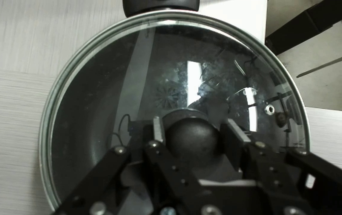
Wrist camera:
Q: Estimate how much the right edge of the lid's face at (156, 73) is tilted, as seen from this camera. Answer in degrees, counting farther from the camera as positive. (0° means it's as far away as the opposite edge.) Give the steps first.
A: Normal (right, down, forward): x=0.17, y=0.03, z=-0.99
Result: 6
